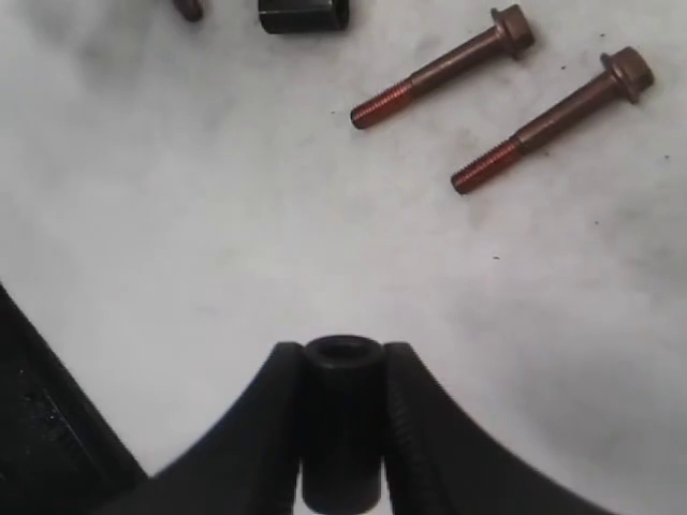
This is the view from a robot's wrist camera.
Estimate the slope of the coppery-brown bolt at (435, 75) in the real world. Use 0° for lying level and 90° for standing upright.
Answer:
5 degrees
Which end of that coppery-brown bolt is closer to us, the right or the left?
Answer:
right
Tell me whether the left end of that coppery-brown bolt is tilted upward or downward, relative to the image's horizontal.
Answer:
down
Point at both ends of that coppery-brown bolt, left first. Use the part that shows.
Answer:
(352, 123) and (527, 22)
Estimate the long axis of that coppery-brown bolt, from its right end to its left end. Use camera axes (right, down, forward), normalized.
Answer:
x=-0.81, y=0.36, z=0.46
